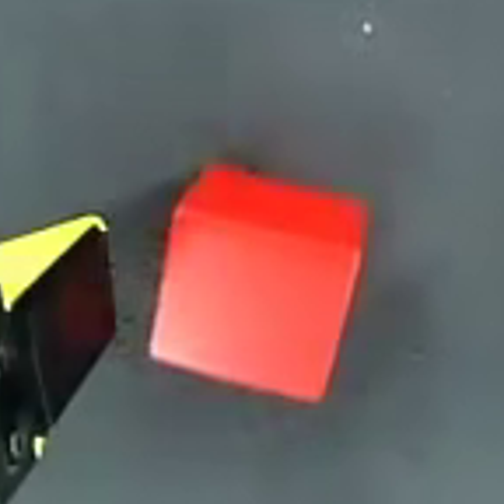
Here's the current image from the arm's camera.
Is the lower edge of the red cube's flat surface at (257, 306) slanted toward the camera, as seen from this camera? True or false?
false

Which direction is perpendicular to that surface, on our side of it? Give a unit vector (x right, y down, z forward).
[-0.13, 0.34, -0.93]

